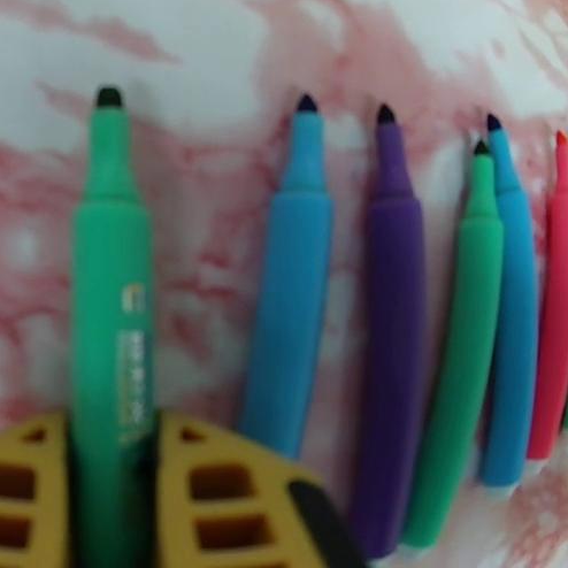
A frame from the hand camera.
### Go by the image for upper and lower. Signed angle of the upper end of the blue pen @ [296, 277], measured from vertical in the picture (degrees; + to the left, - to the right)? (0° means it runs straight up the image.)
-6

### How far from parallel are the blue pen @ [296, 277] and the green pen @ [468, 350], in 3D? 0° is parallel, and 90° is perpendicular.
4°

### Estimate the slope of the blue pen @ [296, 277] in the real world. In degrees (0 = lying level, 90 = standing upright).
1°

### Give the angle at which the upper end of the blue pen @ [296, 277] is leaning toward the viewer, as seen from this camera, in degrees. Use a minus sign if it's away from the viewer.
-7

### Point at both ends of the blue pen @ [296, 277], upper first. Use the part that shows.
[305, 95] and [267, 454]

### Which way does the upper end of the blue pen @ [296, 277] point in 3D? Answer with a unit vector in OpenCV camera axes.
(0.10, -0.99, 0.09)

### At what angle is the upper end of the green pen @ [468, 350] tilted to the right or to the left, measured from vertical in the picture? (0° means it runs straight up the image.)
Right by 10°

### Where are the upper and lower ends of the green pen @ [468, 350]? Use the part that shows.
[480, 141] and [410, 548]

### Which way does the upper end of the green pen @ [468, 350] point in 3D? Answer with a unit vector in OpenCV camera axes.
(0.16, -0.98, 0.11)

